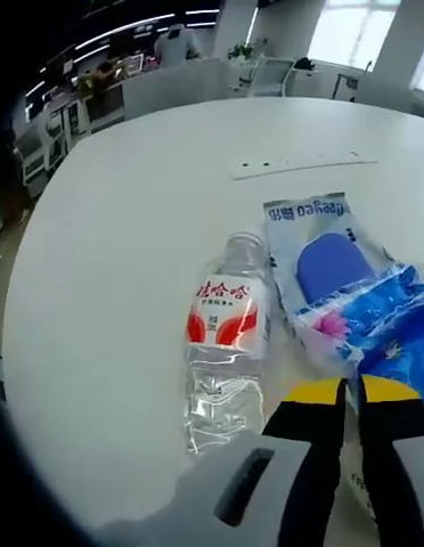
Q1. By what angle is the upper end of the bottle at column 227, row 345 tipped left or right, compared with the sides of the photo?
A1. Right by 7°.

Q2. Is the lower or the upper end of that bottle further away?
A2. Upper.

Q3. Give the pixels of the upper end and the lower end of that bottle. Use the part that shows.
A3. column 249, row 233 and column 223, row 457

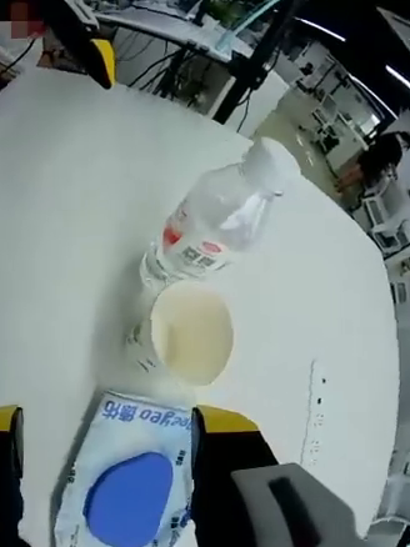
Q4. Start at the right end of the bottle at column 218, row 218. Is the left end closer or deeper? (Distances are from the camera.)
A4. Deeper.

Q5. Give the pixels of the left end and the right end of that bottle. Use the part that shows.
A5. column 146, row 285 and column 286, row 150

